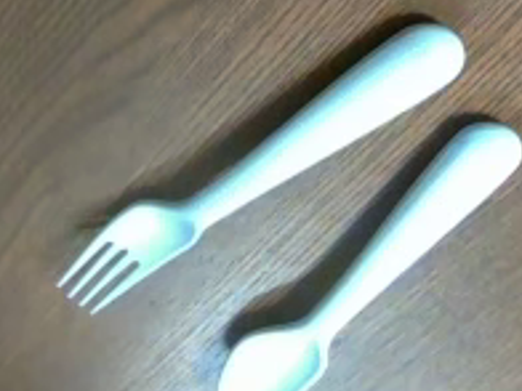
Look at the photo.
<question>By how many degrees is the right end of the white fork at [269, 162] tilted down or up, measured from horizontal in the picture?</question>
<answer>33 deg up</answer>
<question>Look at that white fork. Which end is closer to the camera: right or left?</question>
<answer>the right end</answer>
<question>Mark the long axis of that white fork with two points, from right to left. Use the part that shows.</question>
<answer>[459, 38] and [64, 293]</answer>
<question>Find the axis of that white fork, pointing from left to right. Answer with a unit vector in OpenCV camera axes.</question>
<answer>[0.72, -0.43, -0.54]</answer>
